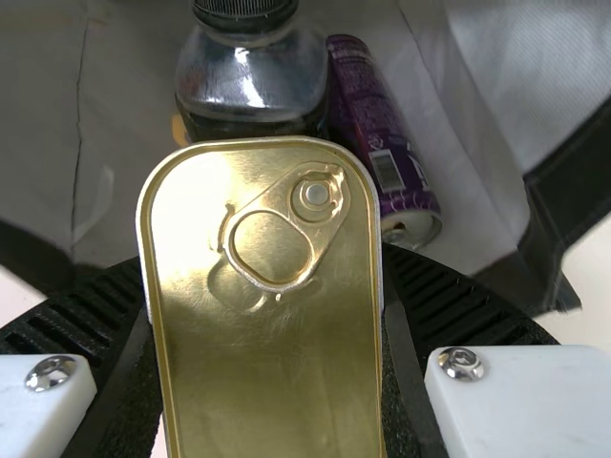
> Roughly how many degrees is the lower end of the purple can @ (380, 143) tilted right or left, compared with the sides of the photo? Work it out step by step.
Ends: lower (425, 245); upper (333, 35)
Result: Right by 24°
